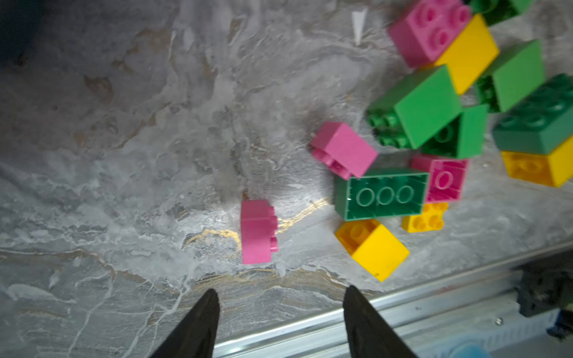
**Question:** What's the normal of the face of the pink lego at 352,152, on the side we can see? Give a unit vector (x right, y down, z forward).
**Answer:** [0.16, 0.28, -0.94]

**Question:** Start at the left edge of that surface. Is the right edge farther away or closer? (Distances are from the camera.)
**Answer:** farther away

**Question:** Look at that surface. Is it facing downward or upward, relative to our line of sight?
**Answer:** down

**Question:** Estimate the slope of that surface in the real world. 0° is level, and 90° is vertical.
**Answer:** 2°

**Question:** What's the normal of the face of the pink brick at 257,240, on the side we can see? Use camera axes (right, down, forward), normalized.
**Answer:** [0.18, 0.28, -0.94]

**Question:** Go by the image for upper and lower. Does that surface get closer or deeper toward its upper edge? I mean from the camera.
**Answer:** closer

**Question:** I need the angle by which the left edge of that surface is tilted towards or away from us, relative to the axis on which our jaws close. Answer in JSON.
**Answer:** {"direction": "towards", "degrees": 8}

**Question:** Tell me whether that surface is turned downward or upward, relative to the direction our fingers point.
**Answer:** up

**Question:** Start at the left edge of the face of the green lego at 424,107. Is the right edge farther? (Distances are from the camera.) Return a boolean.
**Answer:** true

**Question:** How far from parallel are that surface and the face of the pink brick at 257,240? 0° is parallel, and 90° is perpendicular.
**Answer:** 2°

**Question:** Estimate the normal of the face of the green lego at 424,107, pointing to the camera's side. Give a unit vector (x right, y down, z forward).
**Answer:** [0.16, 0.25, -0.95]

